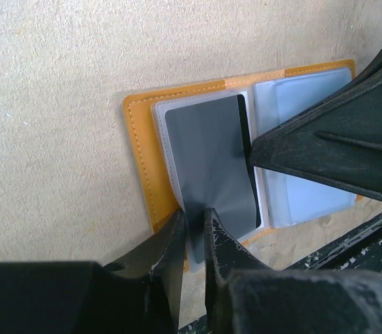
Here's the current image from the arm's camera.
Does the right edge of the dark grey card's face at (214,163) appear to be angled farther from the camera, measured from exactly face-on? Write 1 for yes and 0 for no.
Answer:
1
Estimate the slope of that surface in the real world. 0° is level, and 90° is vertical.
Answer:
2°
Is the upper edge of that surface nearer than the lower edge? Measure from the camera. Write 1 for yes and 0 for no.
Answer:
1
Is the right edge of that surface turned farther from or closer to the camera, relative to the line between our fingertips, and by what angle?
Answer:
27° farther
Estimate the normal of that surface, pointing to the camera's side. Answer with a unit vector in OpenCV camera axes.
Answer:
[0.40, 0.13, -0.91]
